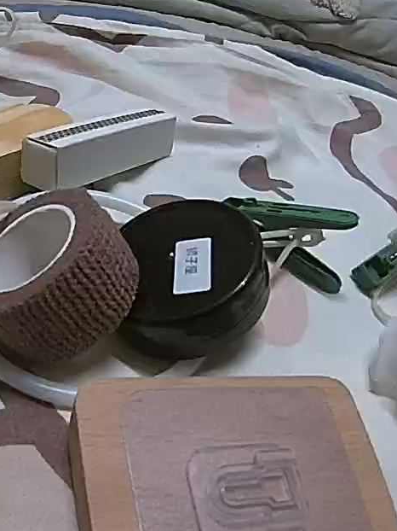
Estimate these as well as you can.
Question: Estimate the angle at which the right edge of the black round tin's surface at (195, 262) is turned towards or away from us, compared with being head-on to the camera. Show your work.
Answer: Normal (right, down, forward): x=-0.14, y=-0.67, z=-0.73
Result: 12 deg towards us

